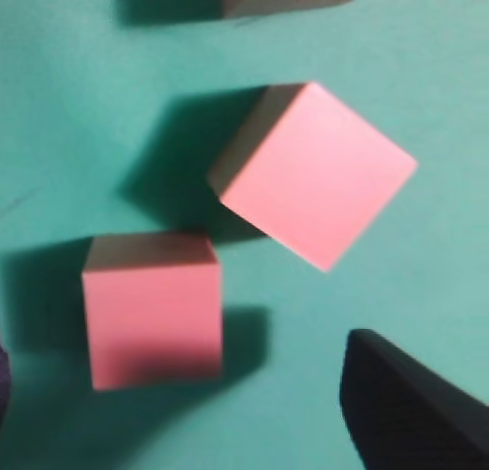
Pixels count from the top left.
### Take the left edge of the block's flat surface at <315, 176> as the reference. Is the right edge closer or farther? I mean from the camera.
farther

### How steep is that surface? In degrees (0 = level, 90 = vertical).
2°

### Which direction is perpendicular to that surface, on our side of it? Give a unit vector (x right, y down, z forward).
(0.23, 0.32, -0.92)

